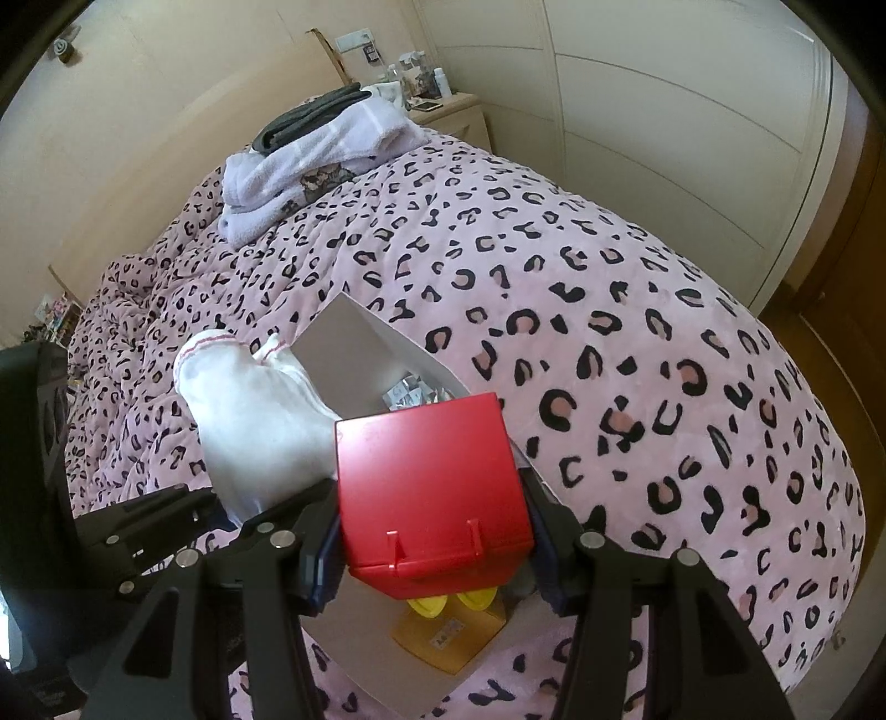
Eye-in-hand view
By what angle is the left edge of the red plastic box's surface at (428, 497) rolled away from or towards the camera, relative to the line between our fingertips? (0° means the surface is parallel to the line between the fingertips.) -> 4 degrees away.
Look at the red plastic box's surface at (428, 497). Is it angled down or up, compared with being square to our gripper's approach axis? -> Up.
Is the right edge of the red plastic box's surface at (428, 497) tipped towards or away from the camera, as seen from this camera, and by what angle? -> 5 degrees towards.
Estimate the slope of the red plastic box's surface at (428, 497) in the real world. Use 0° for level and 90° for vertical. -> 13 degrees.
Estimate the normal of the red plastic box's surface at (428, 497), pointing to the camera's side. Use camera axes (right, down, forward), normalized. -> (-0.05, -0.47, -0.88)
